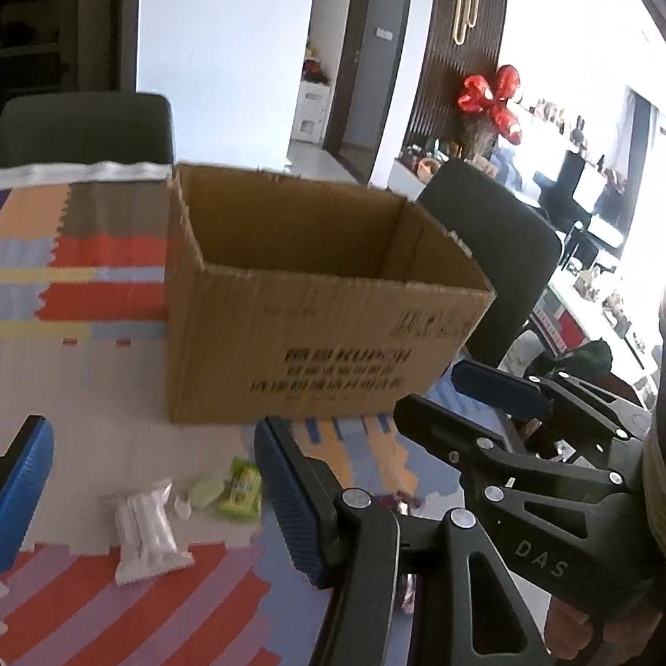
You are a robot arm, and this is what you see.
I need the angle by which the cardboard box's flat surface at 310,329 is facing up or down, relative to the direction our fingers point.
30° down
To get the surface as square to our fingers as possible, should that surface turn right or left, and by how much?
Turn it 1° right
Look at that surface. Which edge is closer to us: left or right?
Left
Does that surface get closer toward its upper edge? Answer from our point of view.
Yes
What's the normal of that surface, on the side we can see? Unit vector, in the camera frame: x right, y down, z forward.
(0.30, 0.73, -0.61)
